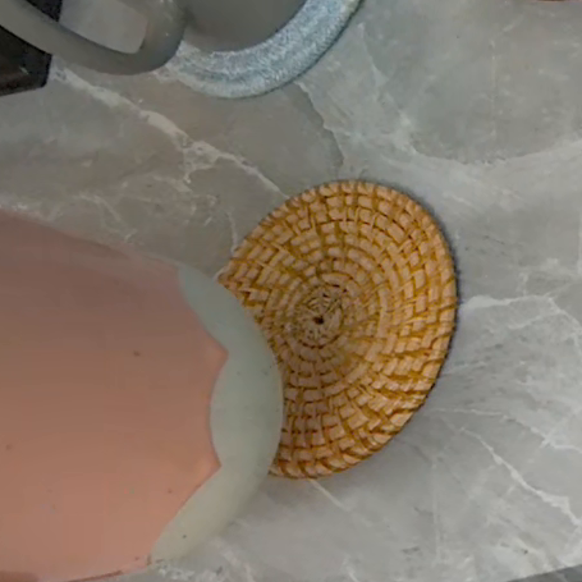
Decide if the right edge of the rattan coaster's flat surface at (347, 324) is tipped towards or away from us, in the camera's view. towards us
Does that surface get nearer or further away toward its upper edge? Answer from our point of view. further away
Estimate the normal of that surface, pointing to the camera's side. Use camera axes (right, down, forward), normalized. [-0.67, -0.32, -0.67]
